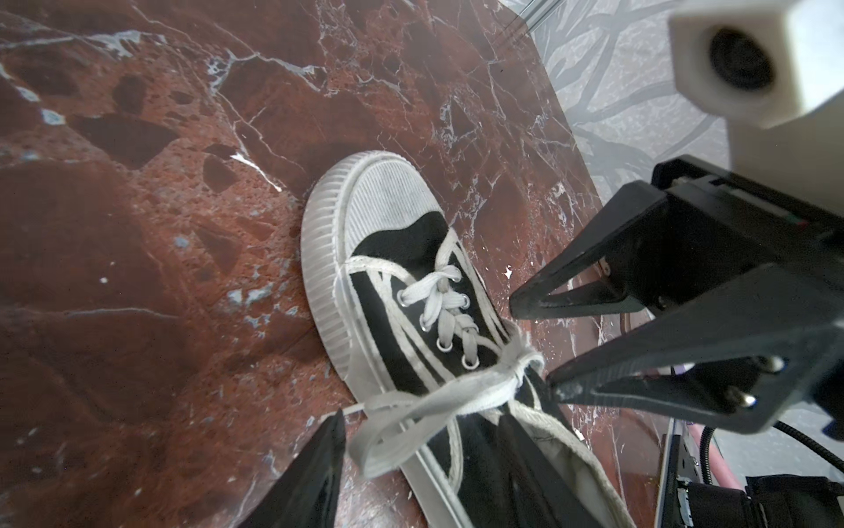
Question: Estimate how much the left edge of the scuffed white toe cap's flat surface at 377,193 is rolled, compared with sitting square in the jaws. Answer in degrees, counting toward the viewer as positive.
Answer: 38

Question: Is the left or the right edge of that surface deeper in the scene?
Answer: right

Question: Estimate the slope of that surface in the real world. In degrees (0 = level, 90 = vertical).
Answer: 2°

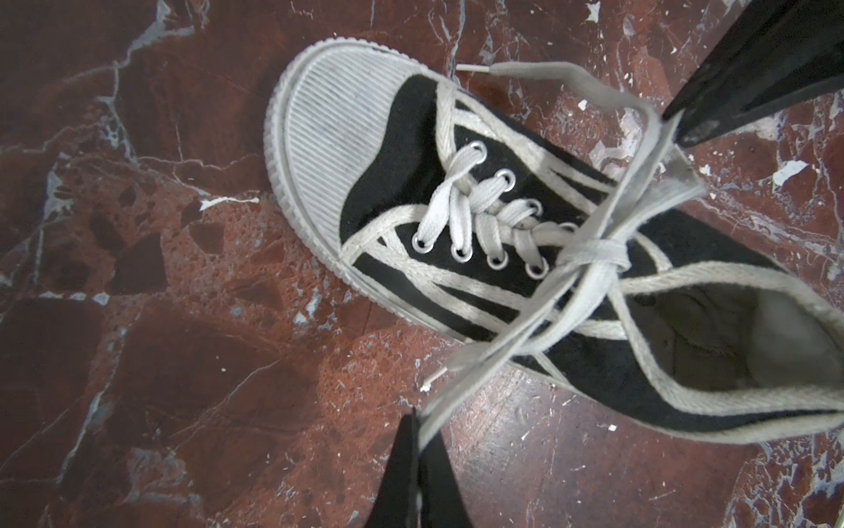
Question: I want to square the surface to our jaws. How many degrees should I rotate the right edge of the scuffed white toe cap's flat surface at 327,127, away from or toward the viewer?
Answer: turn it 6° toward the viewer

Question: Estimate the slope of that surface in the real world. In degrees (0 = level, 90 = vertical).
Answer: 2°

